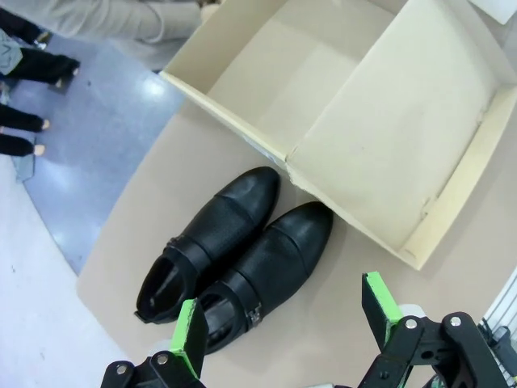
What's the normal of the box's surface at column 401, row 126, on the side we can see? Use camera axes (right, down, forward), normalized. (0.22, 0.28, -0.93)
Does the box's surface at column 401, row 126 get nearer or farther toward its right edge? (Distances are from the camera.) Farther.
